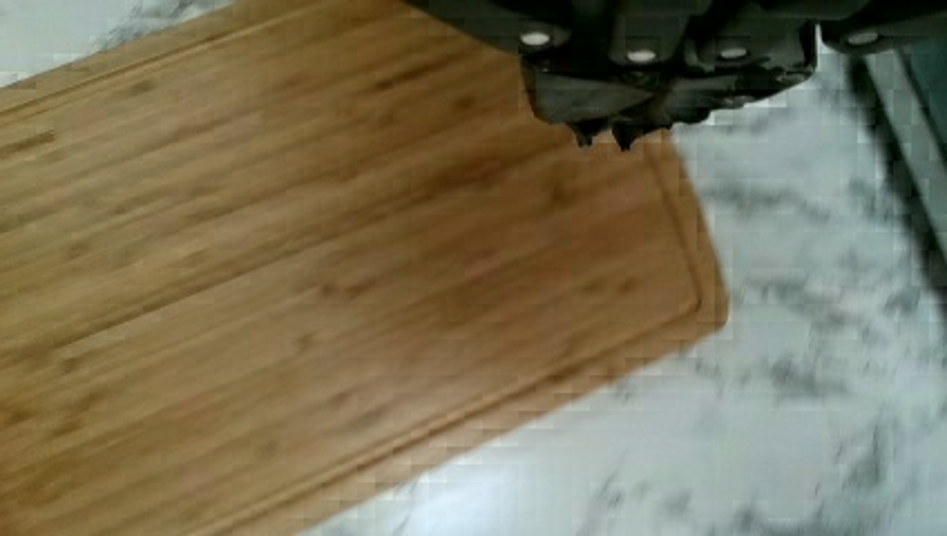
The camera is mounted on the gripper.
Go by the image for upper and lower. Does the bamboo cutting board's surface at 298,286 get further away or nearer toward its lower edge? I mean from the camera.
nearer

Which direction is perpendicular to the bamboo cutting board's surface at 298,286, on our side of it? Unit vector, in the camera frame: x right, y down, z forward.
(0.04, -0.24, -0.97)

